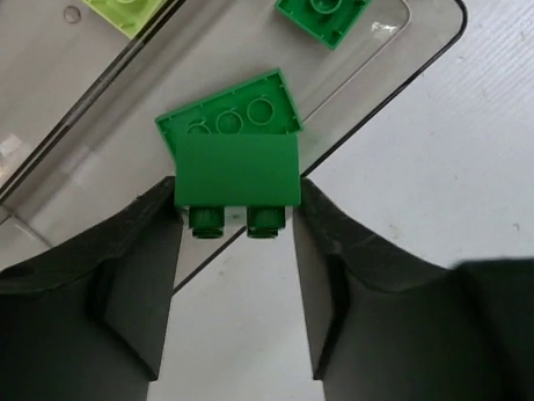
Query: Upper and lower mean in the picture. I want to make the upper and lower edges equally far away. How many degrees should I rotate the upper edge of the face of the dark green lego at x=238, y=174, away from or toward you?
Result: turn it toward me by 6°
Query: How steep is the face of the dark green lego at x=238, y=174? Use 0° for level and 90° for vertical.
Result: 27°
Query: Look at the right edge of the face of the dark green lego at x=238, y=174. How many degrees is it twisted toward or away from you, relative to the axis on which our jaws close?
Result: 0°
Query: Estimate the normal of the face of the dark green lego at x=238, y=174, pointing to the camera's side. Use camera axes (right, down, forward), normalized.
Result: [0.03, -0.04, -1.00]
